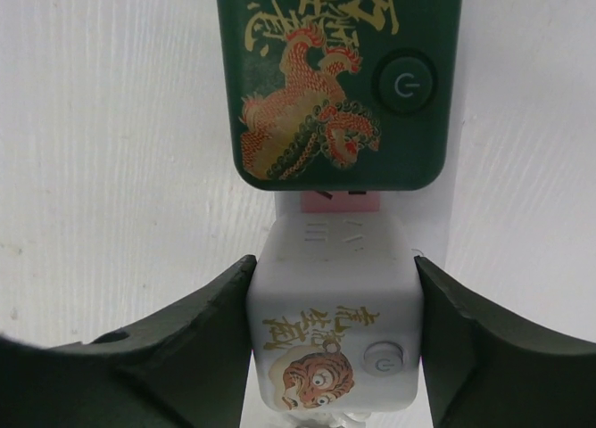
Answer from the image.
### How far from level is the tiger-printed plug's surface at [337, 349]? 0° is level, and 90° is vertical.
3°

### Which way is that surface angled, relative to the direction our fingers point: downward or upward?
upward

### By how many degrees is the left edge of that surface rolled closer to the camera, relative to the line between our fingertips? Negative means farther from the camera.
1

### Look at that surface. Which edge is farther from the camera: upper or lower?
the lower edge

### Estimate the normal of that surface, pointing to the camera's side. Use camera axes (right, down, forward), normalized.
x=-0.09, y=0.35, z=-0.93

